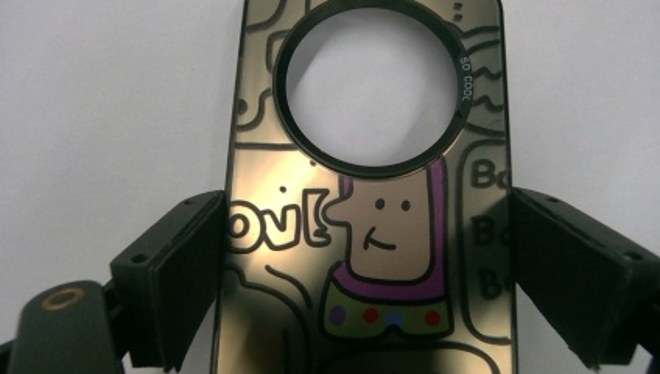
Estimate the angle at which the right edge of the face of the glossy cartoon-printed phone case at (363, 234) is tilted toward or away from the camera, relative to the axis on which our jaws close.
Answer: Toward by 1°.
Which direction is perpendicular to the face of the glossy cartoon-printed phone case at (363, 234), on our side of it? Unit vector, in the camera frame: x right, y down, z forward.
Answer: (-0.02, -0.14, -0.99)
